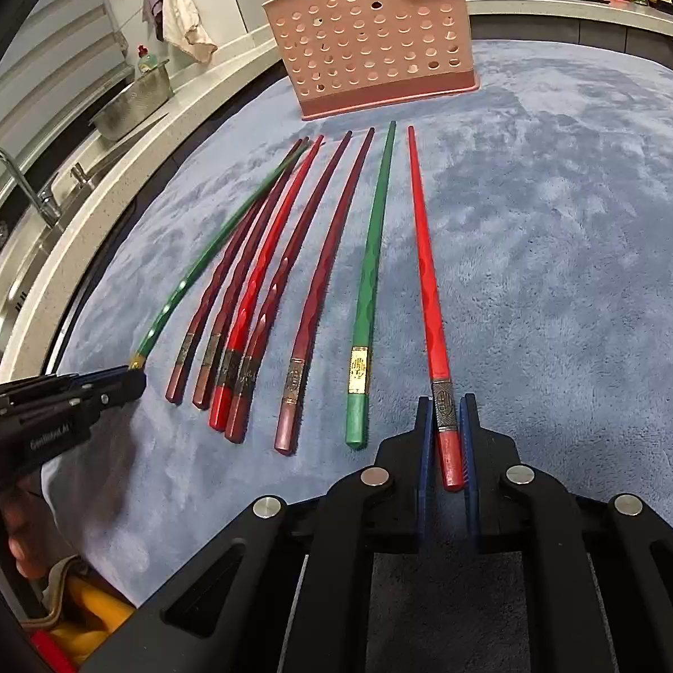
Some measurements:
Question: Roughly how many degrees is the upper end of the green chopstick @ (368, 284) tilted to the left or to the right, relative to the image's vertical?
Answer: 7° right

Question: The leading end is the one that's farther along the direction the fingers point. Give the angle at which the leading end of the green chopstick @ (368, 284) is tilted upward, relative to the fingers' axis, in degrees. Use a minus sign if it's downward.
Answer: 43

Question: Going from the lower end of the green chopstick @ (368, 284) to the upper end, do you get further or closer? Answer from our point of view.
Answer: further

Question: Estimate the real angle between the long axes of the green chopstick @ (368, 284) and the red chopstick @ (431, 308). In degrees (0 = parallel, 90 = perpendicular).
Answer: 5°

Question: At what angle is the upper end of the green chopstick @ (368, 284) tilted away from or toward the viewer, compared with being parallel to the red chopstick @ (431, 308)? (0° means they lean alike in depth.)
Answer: 2° toward

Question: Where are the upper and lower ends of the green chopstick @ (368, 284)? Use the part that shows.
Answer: (394, 121) and (354, 449)

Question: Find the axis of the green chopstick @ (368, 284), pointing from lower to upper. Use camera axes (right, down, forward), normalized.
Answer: (0.12, -0.86, 0.49)

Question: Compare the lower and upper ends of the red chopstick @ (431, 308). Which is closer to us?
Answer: lower

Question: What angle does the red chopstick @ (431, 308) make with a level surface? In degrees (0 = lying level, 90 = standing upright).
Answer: 1°

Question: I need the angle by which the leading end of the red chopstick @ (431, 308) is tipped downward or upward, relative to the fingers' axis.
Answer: 42° up

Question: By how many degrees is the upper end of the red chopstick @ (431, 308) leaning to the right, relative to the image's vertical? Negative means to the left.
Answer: -7

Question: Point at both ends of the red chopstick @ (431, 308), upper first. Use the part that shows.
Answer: (409, 126) and (456, 491)

